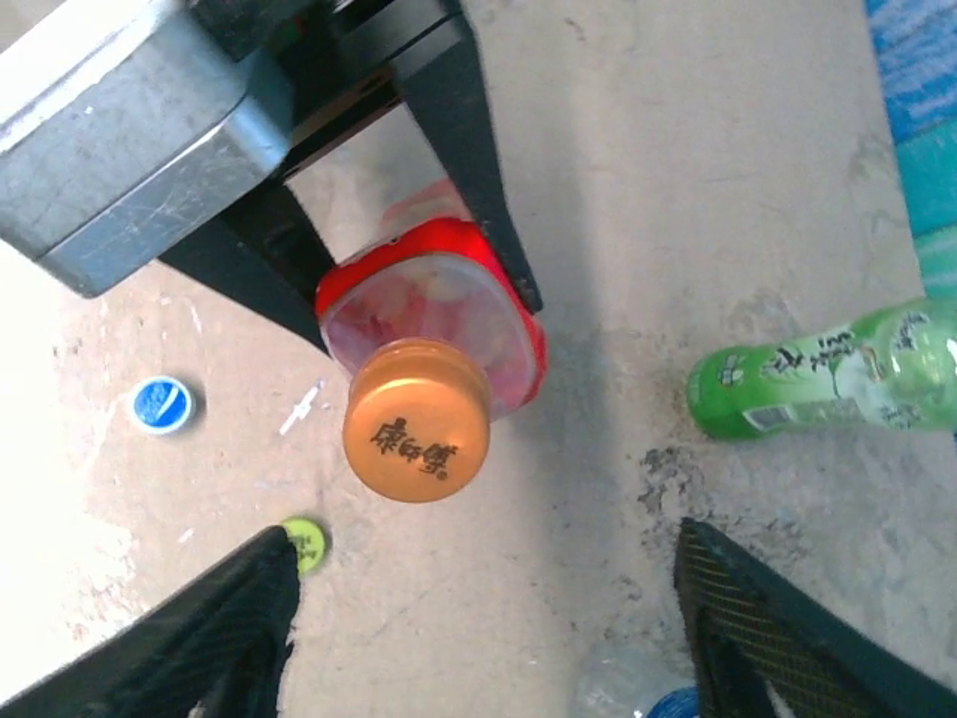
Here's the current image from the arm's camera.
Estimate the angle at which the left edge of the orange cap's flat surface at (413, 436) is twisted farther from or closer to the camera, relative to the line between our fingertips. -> Closer by 4°
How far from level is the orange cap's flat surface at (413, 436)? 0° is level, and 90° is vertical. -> 34°
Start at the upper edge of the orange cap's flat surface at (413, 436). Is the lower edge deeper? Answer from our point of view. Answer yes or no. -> Yes
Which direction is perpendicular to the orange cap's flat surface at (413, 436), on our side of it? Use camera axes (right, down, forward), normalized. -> [0.06, 0.35, -0.93]
